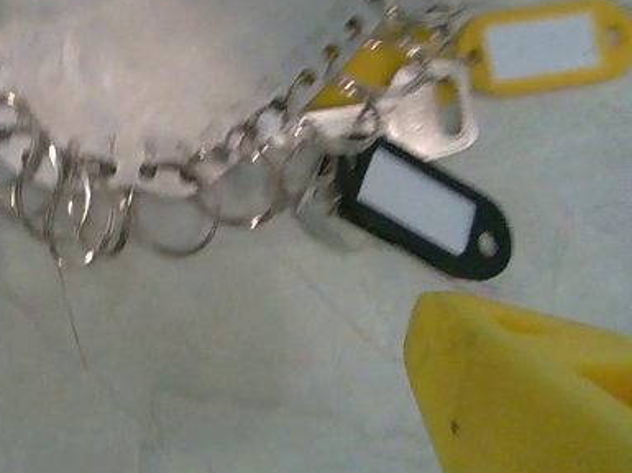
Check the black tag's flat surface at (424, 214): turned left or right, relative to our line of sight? Right.
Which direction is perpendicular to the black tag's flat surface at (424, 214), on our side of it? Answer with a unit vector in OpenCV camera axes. [0.44, -0.06, -0.89]
